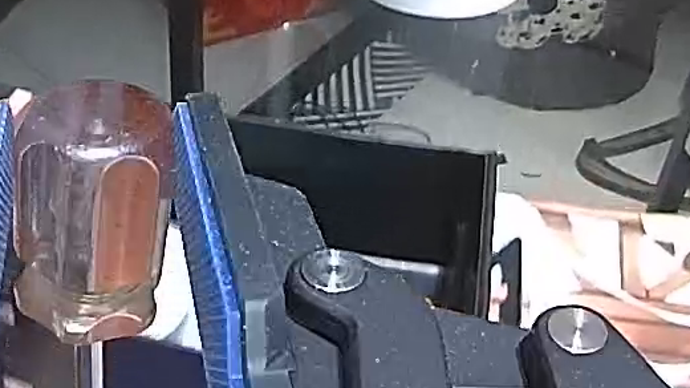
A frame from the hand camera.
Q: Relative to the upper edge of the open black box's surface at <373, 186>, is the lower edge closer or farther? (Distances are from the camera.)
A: Farther
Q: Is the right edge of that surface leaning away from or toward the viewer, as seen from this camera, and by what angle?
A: Toward by 9°
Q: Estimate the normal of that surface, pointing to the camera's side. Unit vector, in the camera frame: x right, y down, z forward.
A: (-0.15, 0.67, -0.73)
